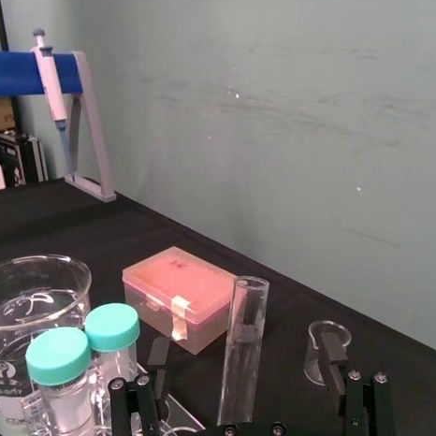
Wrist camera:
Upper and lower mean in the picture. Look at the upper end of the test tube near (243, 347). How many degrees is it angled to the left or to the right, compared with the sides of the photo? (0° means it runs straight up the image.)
To the right by 6 degrees.

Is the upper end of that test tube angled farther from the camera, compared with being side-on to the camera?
No.

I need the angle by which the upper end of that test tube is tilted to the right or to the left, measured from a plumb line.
To the right by 1 degree.

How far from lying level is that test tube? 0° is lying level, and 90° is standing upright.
81 degrees.

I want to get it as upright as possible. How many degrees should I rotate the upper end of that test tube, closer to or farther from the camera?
Turn it closer to the camera by 9 degrees.

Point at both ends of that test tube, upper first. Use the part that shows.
(251, 276) and (234, 426)

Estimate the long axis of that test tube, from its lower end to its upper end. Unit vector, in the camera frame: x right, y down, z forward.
(0.08, -0.96, -0.26)

